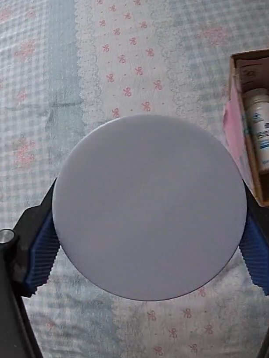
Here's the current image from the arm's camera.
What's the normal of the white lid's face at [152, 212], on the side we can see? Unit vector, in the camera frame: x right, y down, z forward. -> [-0.10, 0.03, -0.99]
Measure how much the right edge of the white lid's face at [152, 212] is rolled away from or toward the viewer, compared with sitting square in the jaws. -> Toward the viewer by 3 degrees.
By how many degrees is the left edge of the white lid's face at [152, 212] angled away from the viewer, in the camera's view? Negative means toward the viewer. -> 2
